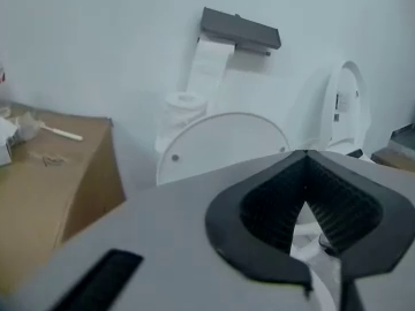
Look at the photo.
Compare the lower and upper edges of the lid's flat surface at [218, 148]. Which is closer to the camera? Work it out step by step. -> Normal (right, down, forward): (0.14, 0.45, -0.88)
Result: The upper edge
